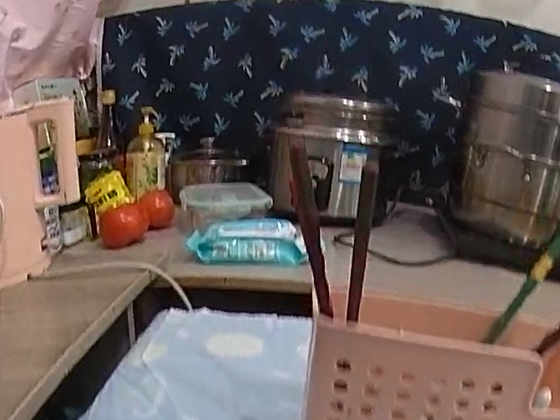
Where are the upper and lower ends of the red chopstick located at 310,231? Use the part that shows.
294,144 and 327,318
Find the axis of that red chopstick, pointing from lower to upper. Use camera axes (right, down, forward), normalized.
(-0.21, -0.94, -0.26)
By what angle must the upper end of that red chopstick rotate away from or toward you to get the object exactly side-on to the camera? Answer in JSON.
{"turn": "away", "degrees": 18}
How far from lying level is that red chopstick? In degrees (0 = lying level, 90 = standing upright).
74 degrees.
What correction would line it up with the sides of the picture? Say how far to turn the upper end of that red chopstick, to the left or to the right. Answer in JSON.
{"turn": "right", "degrees": 11}
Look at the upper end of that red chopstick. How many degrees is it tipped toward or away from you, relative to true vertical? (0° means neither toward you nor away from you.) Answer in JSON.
{"direction": "toward", "degrees": 3}
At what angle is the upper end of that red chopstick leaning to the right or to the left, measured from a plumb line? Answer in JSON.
{"direction": "left", "degrees": 15}
